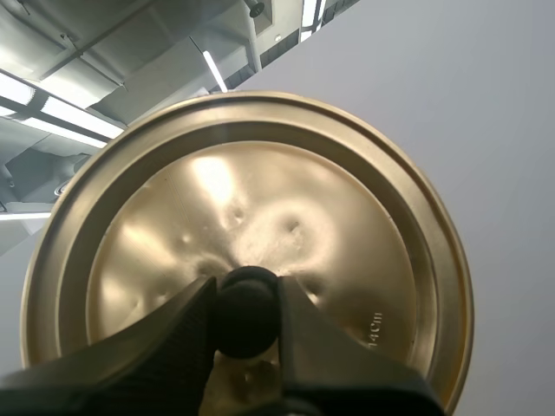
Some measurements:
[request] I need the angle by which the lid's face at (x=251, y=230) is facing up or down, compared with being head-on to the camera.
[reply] 3 degrees up.
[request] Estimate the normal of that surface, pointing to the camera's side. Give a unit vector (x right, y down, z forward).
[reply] x=-0.02, y=-0.12, z=-0.99
